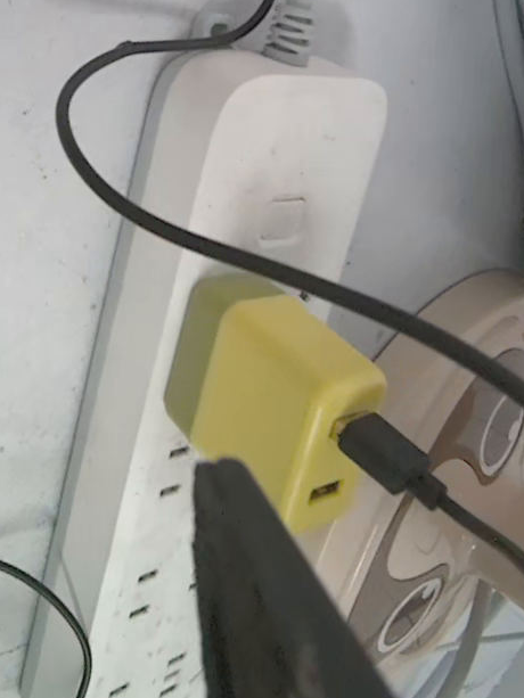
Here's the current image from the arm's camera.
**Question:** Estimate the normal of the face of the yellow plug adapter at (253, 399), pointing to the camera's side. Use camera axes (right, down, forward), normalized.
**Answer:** x=-0.65, y=0.16, z=-0.74

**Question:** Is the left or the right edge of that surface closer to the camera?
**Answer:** The right edge

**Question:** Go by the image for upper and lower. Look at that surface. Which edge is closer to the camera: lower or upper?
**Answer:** The upper edge

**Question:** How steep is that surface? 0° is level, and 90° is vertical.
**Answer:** 88 deg

